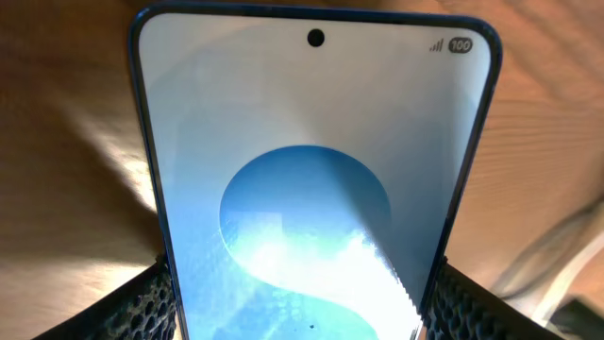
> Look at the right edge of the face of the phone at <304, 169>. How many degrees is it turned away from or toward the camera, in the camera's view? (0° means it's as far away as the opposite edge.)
away by 1 degree
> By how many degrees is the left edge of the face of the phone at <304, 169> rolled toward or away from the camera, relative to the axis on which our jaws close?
toward by 1 degree
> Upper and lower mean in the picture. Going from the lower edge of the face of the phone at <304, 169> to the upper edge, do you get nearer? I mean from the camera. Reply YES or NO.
YES
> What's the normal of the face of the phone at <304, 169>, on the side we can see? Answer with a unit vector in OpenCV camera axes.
x=0.02, y=0.41, z=-0.91
